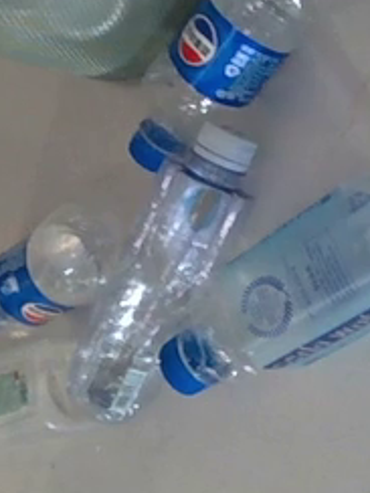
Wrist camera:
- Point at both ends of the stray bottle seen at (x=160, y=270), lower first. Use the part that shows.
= (x=82, y=409) and (x=236, y=134)
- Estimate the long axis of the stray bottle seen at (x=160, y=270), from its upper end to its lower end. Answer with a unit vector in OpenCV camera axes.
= (-0.48, 0.85, 0.21)
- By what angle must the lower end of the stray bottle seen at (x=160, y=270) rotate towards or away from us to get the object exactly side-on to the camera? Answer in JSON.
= {"turn": "towards", "degrees": 15}
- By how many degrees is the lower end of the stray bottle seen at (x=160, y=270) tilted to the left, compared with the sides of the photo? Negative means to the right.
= 29
